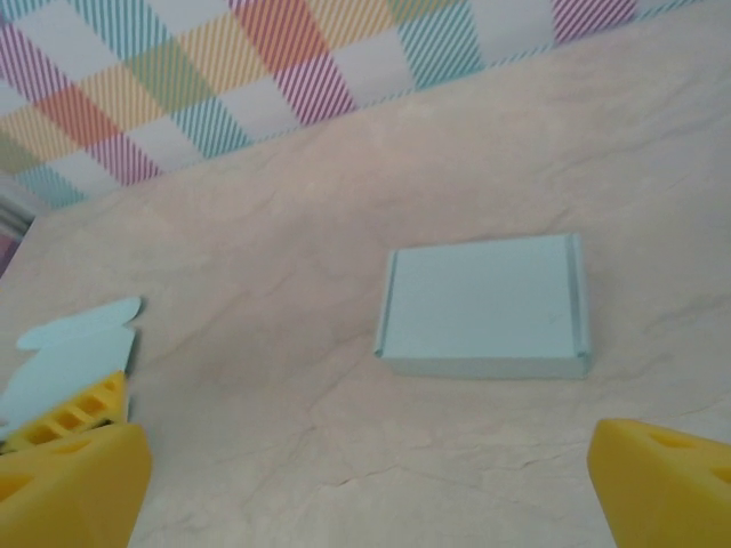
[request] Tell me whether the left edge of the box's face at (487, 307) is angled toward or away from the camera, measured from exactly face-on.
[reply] away from the camera
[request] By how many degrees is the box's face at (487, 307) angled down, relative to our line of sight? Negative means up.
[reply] -27
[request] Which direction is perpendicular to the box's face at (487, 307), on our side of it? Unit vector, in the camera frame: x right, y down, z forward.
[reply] x=-0.38, y=-0.51, z=-0.77
